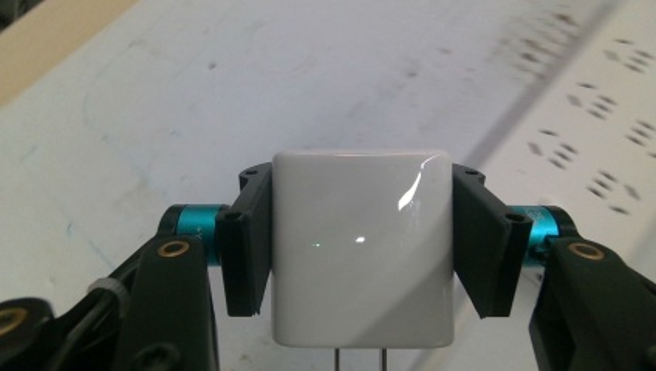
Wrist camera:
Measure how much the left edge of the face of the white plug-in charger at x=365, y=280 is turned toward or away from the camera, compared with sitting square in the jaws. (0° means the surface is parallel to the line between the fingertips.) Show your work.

Normal (right, down, forward): x=-0.04, y=0.00, z=-1.00
Line between the fingertips: x=1.00, y=0.00, z=0.00
Result: away by 2°

